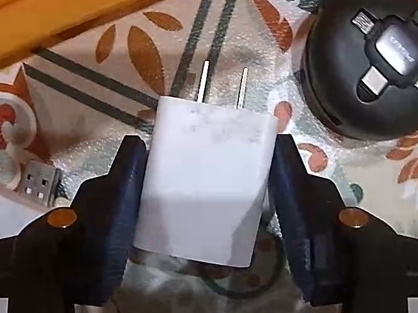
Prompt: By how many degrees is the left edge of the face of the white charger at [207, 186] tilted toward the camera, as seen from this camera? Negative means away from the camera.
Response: 3

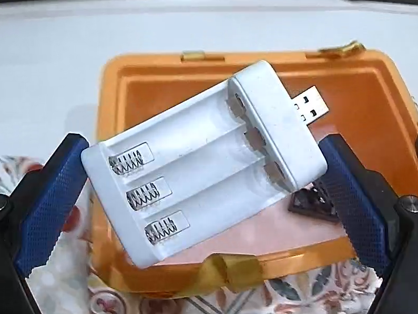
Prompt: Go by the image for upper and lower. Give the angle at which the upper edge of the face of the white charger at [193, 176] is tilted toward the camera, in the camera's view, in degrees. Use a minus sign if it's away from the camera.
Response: -1

